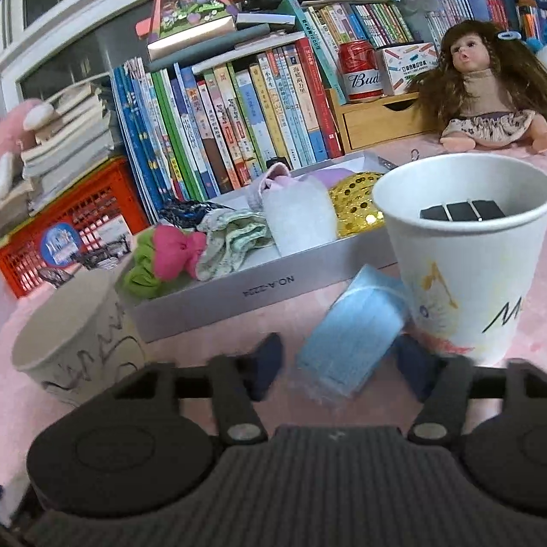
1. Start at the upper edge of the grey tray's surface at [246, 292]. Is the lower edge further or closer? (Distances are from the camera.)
Further.
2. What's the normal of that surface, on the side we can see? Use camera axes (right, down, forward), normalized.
x=0.04, y=0.51, z=-0.86
